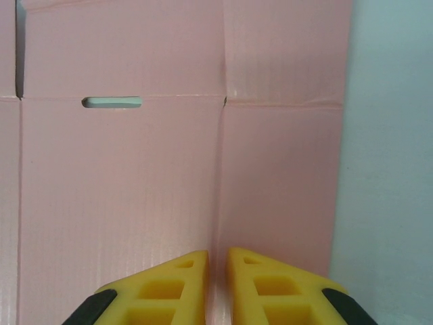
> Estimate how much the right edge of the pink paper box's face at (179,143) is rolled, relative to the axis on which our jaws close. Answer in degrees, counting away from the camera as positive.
-18
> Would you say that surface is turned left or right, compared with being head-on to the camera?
left
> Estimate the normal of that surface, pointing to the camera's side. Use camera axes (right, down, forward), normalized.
[-0.32, 0.03, -0.95]
